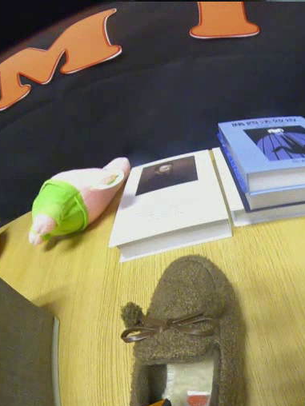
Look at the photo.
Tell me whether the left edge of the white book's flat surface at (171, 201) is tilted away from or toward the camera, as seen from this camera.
away
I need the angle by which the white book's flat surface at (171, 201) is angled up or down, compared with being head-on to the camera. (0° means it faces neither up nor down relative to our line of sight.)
56 deg up
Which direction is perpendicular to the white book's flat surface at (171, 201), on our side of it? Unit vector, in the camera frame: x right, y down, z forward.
x=-0.31, y=-0.79, z=-0.52
